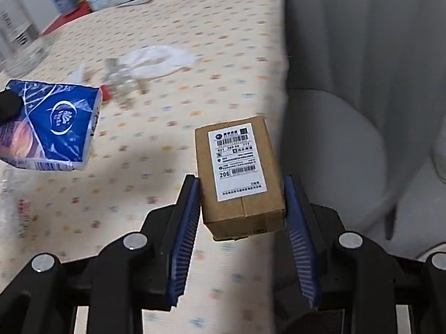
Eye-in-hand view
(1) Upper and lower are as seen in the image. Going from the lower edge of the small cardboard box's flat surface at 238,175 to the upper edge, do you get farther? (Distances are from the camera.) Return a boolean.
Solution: True
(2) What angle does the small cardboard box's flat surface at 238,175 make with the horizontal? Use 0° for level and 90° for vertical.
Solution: 9 degrees
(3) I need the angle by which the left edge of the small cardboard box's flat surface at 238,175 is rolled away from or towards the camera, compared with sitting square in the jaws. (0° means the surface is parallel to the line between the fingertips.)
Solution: 8 degrees away
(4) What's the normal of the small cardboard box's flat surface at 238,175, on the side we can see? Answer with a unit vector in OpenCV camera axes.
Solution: (-0.19, -0.50, -0.85)
